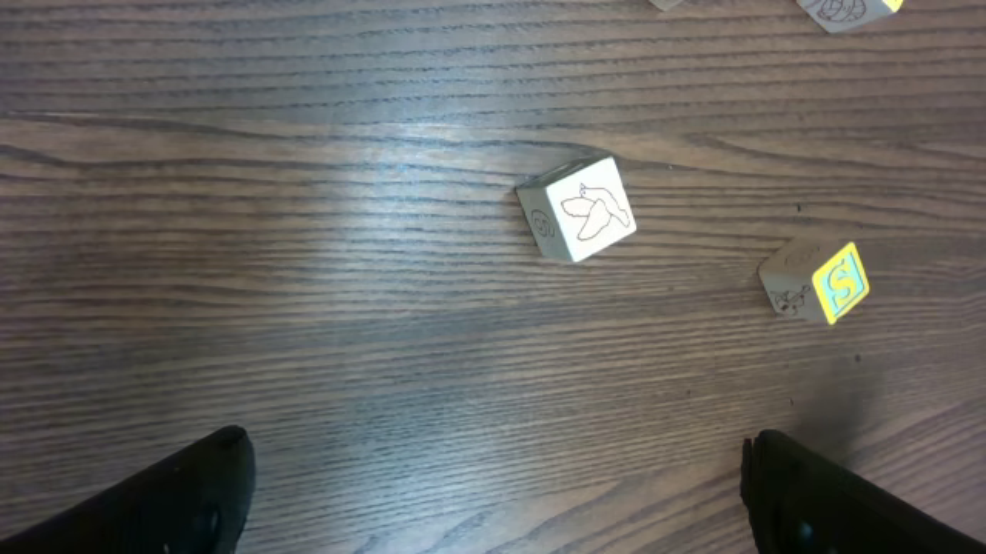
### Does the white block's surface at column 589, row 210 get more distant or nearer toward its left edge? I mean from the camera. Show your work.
Normal (right, down, forward): [0.32, 0.15, -0.94]
Result: Nearer.

